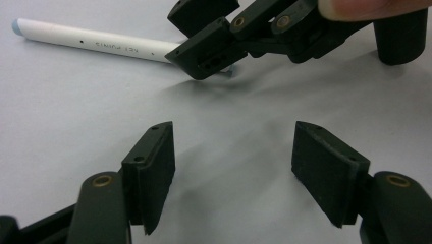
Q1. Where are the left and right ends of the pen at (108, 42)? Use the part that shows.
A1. (13, 27) and (178, 53)

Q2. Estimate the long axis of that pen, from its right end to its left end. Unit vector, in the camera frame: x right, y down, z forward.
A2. (-0.98, -0.18, 0.08)

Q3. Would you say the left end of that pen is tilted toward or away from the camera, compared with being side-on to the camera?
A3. away

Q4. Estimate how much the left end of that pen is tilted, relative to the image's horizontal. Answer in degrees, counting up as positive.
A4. 9

